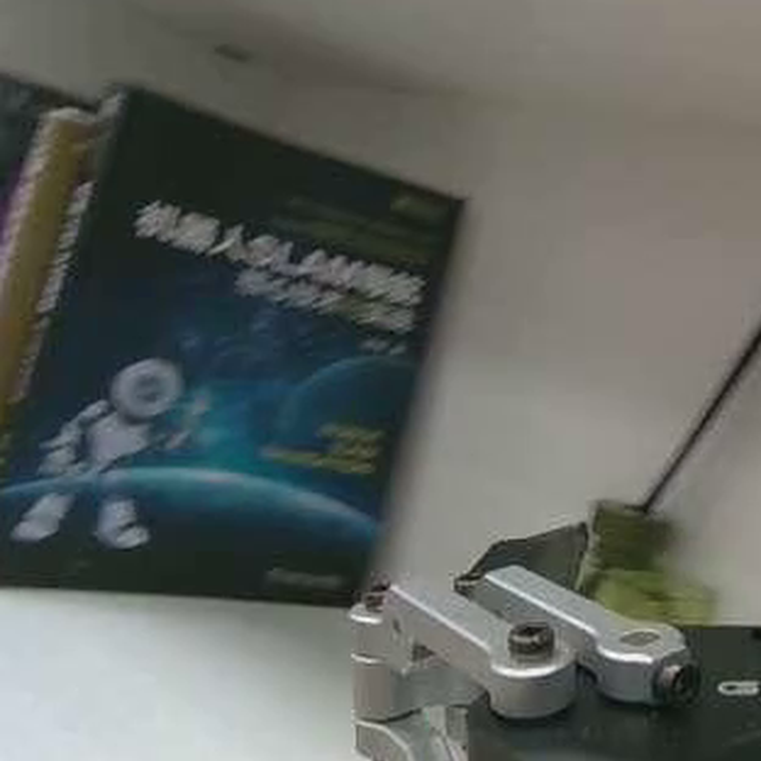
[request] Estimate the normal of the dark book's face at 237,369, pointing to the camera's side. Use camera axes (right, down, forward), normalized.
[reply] [0.34, 0.07, -0.94]
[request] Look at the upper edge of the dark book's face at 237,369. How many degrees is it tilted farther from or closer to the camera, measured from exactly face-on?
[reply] 4 deg closer to the camera
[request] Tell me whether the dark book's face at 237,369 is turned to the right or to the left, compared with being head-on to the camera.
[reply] to the right
